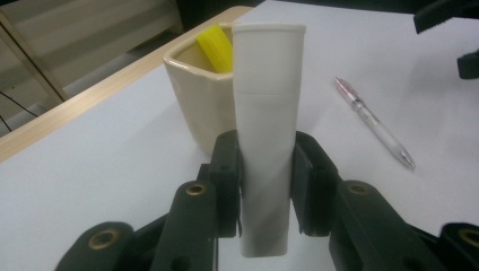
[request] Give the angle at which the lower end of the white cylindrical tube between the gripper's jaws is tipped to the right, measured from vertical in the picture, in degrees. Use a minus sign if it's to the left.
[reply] 0
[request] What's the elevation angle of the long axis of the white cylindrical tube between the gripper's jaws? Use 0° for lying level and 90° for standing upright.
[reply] 61°.
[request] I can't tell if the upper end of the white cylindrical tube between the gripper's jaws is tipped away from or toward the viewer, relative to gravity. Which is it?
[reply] Away.
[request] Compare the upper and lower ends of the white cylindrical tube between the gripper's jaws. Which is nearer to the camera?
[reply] Upper.
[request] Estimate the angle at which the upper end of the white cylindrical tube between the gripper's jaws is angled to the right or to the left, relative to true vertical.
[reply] 4° right.
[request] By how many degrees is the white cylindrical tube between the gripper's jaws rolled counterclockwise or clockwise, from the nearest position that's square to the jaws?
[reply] 2° CCW.
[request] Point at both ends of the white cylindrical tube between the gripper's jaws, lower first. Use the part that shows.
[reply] x=266, y=258 and x=267, y=23
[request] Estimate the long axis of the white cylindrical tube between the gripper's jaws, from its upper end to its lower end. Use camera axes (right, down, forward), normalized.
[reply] (0.03, 0.96, 0.30)
